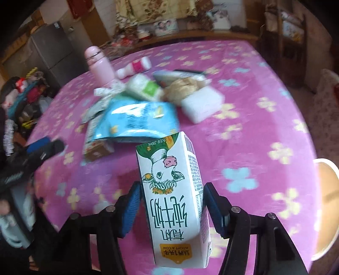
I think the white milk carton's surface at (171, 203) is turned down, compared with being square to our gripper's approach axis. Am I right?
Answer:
no
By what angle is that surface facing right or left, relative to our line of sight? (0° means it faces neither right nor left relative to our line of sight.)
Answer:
left by 17°
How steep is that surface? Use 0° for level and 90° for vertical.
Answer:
14°
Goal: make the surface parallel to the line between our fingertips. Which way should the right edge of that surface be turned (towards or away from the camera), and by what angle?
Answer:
turn it away from the camera by 17°
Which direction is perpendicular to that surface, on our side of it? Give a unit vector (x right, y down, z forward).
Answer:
(-0.30, -0.38, -0.88)
